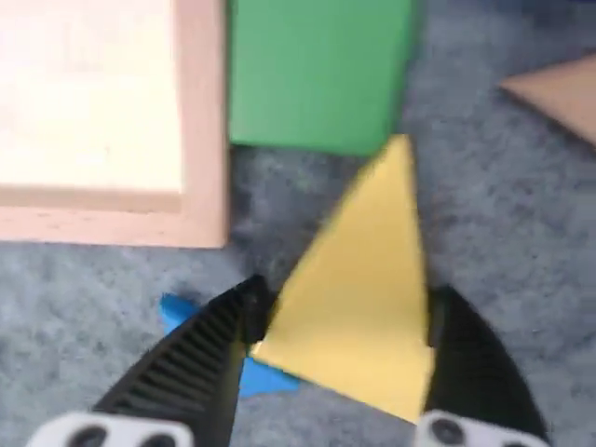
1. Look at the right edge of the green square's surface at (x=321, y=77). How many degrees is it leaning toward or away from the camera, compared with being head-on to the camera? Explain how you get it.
Normal (right, down, forward): [-0.07, 0.43, -0.90]
Result: 1° toward.
